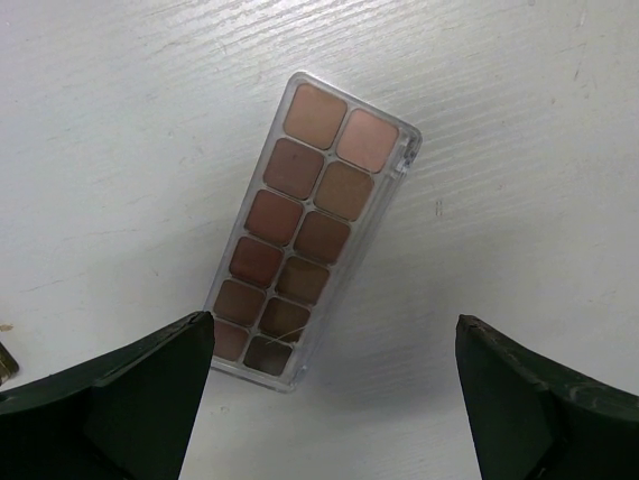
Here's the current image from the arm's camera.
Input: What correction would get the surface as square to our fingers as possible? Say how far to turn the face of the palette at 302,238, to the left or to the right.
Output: Turn it 3 degrees to the left.
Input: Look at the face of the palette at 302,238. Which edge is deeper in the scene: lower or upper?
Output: The lower edge.
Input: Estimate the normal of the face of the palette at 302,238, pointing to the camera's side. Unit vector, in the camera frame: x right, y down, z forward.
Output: (-0.02, 0.34, -0.94)
